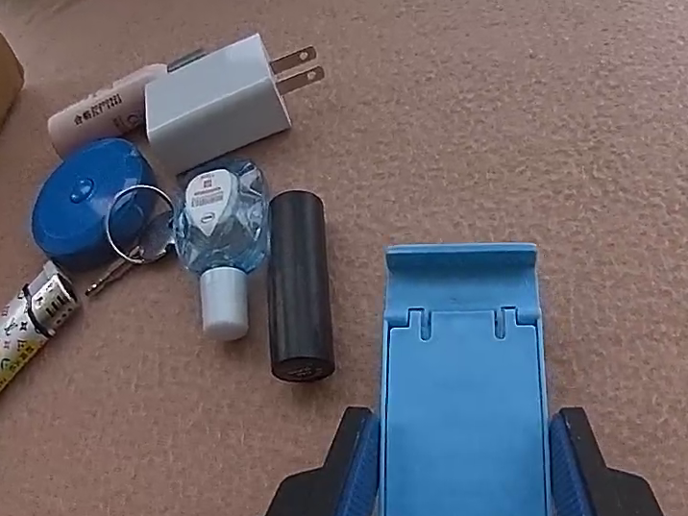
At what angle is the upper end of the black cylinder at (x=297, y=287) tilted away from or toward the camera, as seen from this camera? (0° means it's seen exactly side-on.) 30 deg away from the camera
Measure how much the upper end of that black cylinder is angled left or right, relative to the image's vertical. 1 deg left
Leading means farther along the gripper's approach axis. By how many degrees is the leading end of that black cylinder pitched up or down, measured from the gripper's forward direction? 45 deg up
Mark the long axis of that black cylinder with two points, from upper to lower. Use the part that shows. (x=296, y=190) and (x=301, y=383)
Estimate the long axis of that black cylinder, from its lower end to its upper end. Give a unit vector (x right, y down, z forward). x=-0.05, y=-0.85, z=0.53
